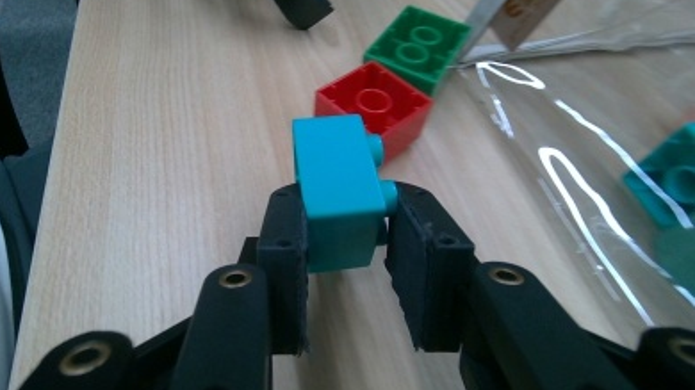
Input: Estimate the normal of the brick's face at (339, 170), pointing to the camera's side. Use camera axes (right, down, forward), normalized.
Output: x=0.05, y=-0.45, z=-0.89
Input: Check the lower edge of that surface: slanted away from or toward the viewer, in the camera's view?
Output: Toward the viewer
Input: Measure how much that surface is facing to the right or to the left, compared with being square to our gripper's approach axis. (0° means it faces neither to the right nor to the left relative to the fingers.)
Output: 2° to the left
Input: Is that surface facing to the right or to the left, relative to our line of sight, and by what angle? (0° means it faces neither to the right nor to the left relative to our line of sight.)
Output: 2° to the right
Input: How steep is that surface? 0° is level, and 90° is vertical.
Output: 9°
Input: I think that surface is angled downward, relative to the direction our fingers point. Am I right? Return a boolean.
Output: False
